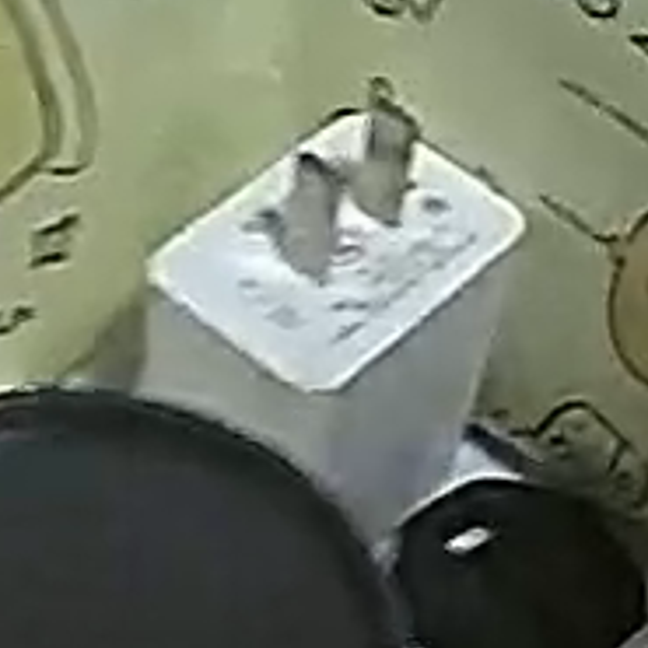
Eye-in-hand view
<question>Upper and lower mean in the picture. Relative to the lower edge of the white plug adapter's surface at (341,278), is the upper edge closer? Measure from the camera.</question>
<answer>no</answer>
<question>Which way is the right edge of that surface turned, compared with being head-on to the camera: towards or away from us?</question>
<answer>away from us</answer>
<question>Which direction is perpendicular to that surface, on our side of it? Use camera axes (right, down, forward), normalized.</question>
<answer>x=0.13, y=-0.65, z=-0.75</answer>
